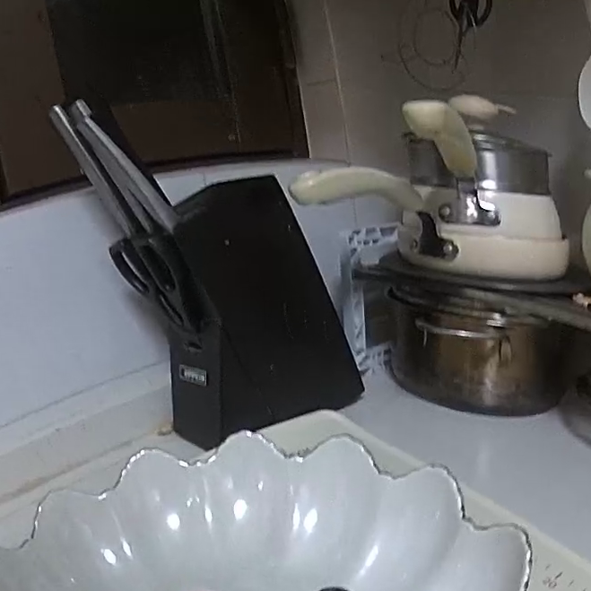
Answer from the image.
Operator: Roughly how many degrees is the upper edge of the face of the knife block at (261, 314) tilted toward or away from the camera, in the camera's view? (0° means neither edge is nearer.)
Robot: Toward by 8°.
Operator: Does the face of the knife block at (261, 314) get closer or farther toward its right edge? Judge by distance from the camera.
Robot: Farther.
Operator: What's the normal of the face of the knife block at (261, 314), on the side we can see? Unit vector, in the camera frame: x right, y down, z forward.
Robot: (0.63, 0.09, -0.77)
